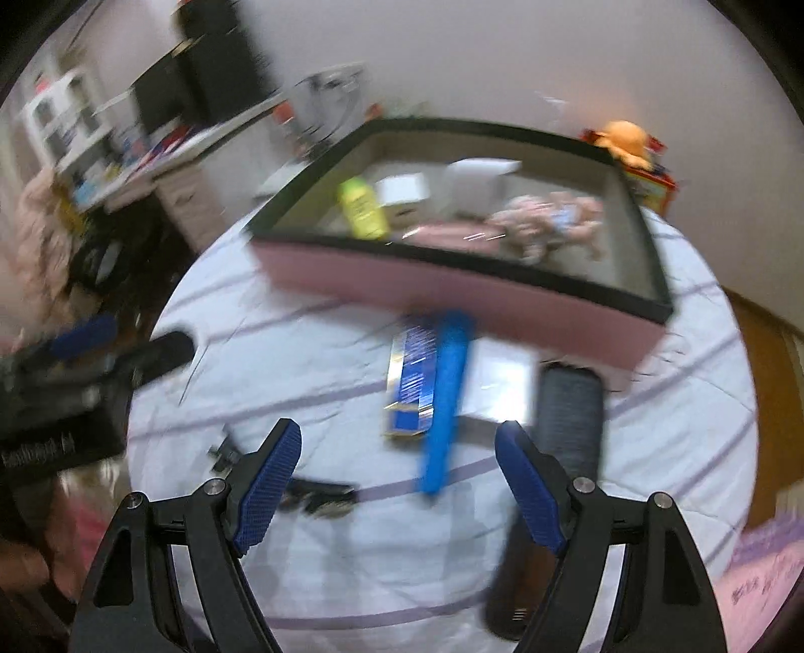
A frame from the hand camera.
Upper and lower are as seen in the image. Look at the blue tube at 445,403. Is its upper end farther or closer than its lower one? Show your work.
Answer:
Ends: upper 456,311; lower 431,494
Axis, lower to upper (right, down, forward): [0.18, -0.80, 0.58]
Result: farther
